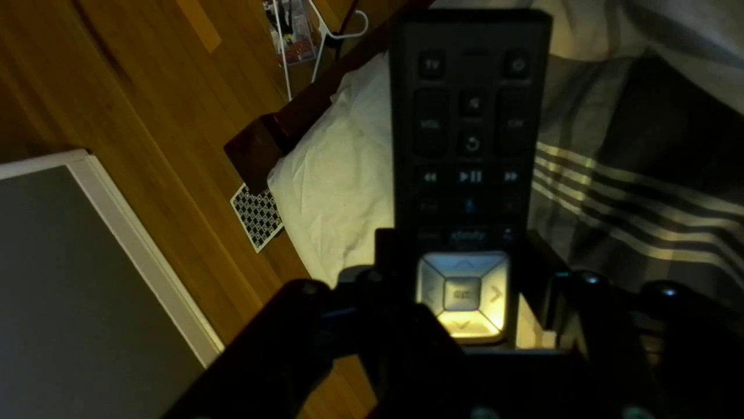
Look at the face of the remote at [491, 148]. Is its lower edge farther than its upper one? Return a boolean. True
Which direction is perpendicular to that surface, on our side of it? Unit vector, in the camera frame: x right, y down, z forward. [-0.03, 0.33, -0.94]
